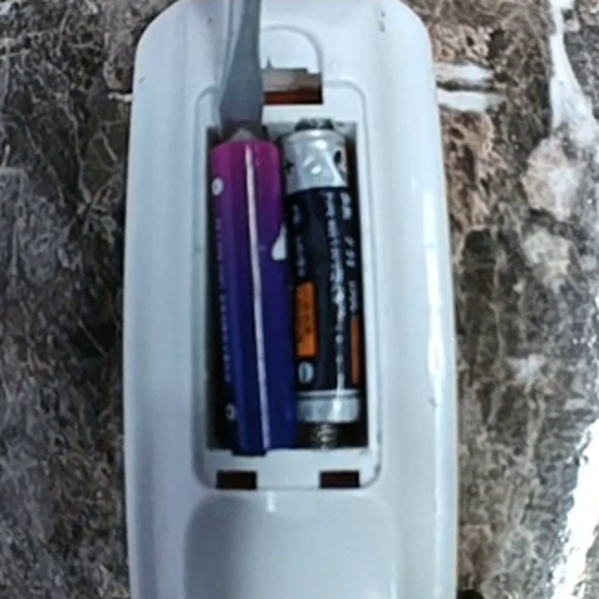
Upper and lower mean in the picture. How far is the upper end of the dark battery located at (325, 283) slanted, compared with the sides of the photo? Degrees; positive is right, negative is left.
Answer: -4
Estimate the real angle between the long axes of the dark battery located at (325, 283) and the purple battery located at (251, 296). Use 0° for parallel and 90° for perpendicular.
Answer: 1°.
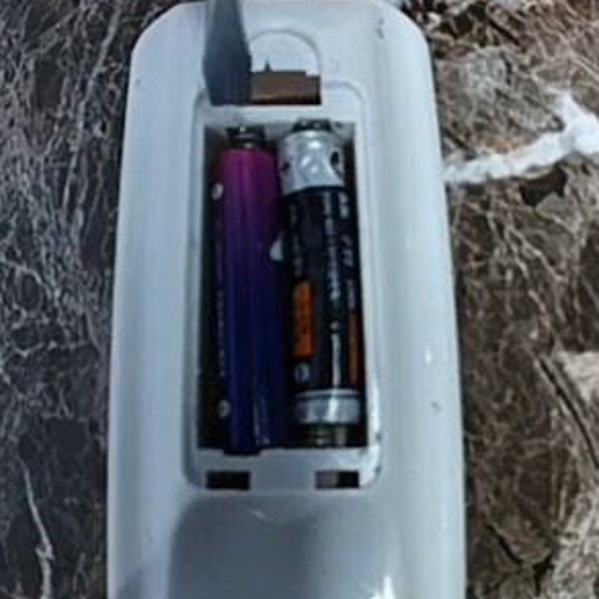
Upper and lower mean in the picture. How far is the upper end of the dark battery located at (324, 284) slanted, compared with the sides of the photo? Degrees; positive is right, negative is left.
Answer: -3
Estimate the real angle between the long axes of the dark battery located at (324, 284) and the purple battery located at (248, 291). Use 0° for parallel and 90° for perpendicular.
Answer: 0°.
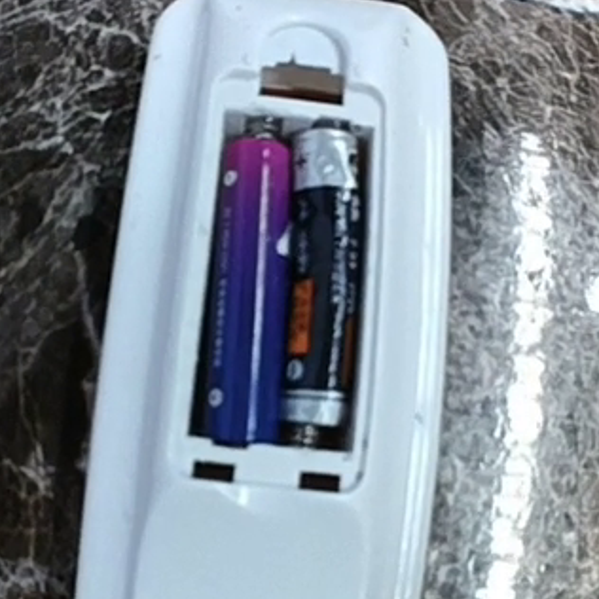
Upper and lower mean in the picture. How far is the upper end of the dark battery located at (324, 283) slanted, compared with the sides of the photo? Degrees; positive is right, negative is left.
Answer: 1
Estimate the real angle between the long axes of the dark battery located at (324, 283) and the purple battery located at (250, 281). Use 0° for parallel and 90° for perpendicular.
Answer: 1°.
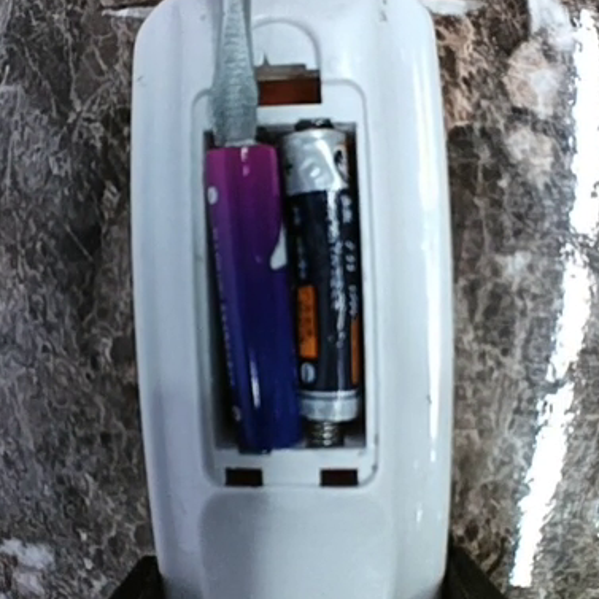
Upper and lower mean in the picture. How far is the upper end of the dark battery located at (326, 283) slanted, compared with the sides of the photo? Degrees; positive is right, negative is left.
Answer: -2
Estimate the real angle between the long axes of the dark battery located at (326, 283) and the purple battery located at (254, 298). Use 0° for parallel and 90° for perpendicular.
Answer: 3°.
